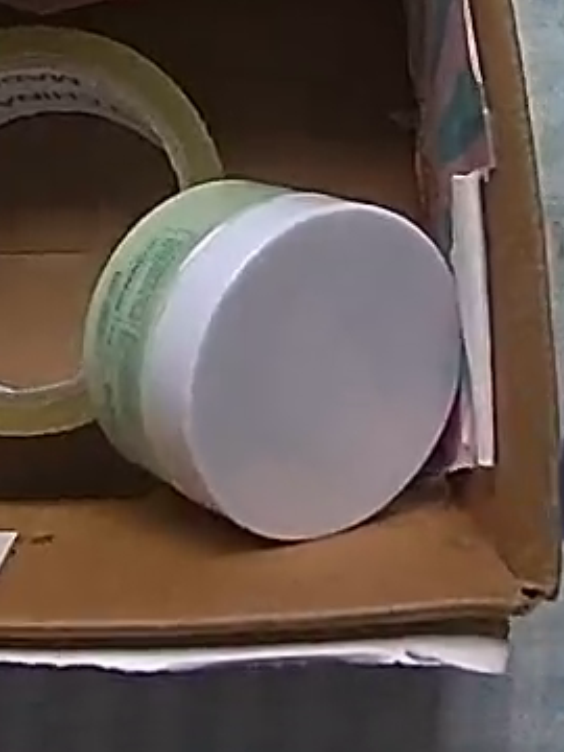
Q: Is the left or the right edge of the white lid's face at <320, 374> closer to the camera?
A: Left.
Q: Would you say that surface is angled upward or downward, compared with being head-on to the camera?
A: Down.
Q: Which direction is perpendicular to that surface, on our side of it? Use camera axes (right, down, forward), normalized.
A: x=0.52, y=0.21, z=-0.83
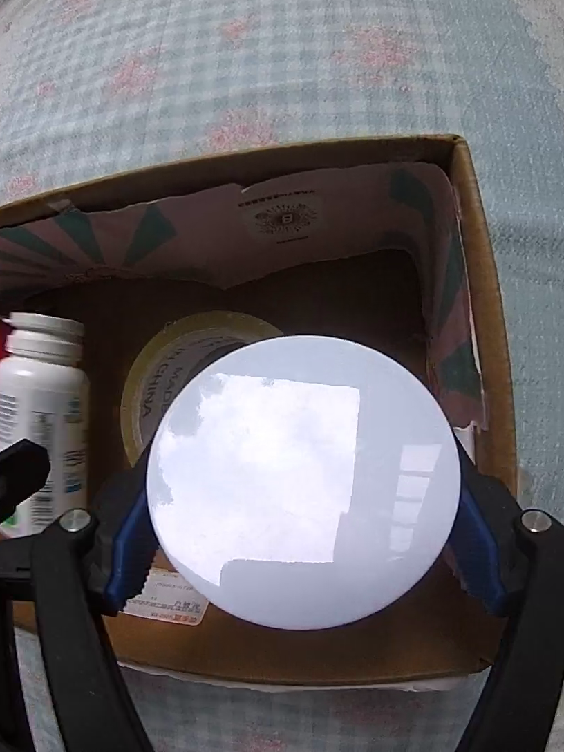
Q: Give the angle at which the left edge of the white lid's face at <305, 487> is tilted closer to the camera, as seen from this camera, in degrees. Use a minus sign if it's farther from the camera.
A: -4
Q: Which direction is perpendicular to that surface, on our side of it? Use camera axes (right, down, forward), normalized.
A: x=-0.12, y=-0.41, z=-0.90
